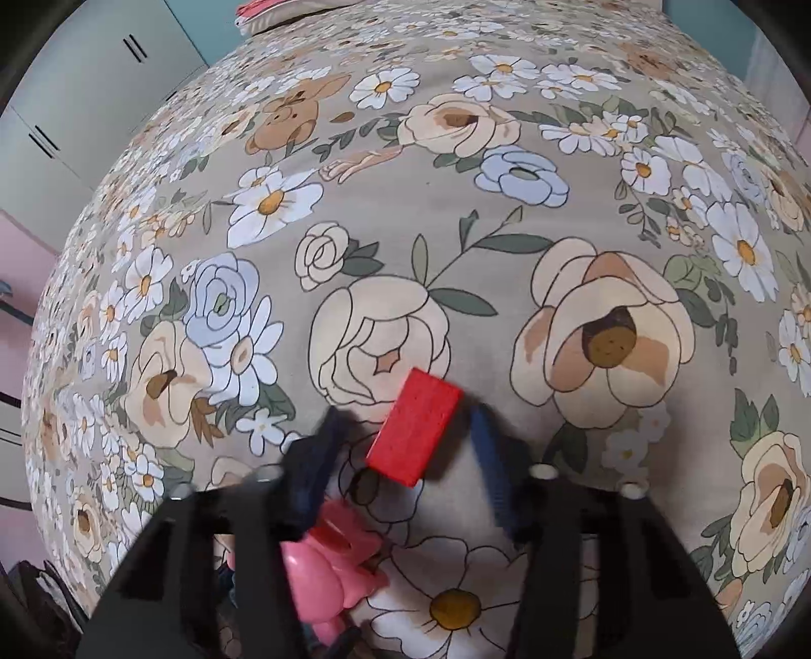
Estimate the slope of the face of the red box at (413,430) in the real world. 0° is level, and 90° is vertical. 6 degrees
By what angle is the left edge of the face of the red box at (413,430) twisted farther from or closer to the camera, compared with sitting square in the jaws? 9 degrees farther from the camera
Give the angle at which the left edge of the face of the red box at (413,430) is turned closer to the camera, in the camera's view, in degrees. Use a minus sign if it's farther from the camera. -8
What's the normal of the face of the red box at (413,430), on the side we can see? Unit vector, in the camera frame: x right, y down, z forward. x=-0.16, y=-0.28, z=-0.95
